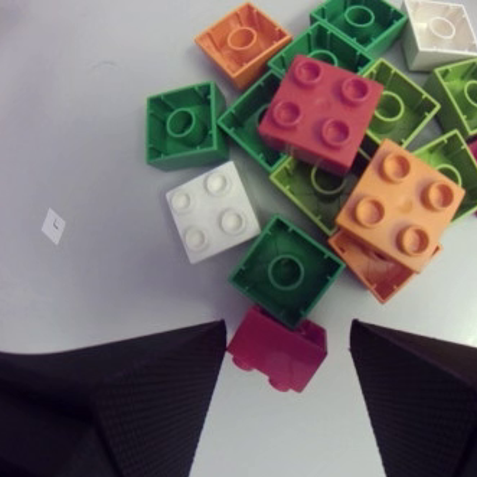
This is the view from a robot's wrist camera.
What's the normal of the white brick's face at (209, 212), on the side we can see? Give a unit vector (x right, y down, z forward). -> [-0.24, -0.02, -0.97]
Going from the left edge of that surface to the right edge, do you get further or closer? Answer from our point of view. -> Closer
